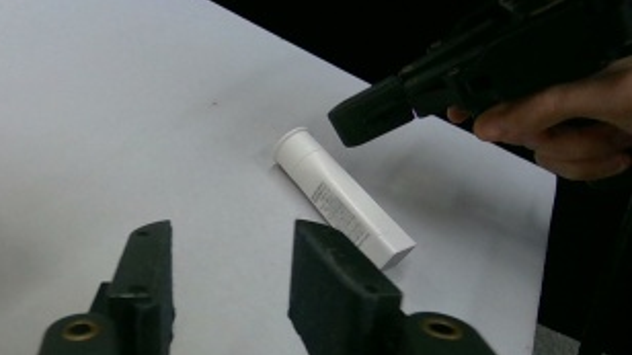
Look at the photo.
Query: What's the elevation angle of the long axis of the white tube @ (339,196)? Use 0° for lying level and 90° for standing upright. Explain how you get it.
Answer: Ends: upper (281,138); lower (400,257)
Axis, lower to upper (right, down, forward): (-0.64, -0.66, 0.40)
Up: (0.39, -0.75, -0.54)
Result: 2°
